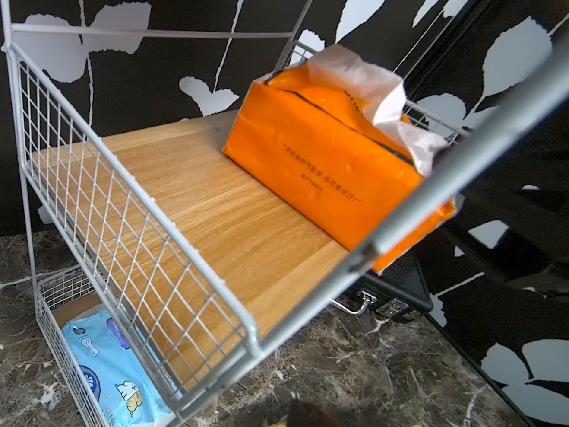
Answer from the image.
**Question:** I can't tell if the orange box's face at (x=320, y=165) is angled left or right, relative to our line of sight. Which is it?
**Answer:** Left.

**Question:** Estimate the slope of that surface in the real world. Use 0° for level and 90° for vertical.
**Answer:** 82 degrees.

